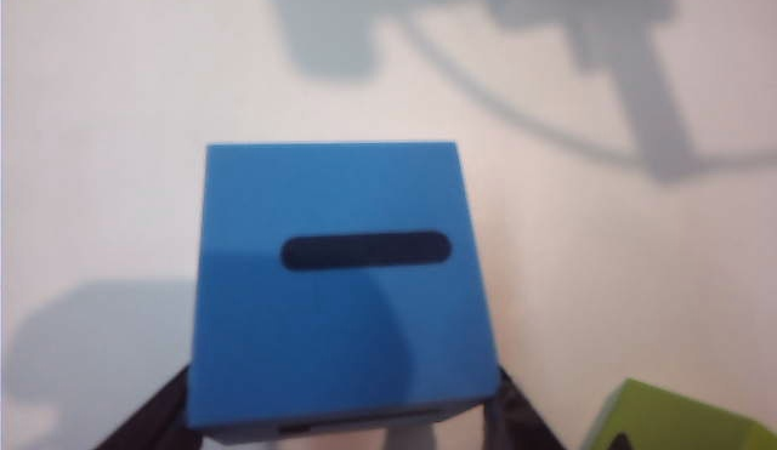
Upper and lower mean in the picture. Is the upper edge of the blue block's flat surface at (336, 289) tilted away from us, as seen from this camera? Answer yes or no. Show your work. Normal (right, down, forward): x=0.12, y=-0.39, z=-0.91
Result: Yes.
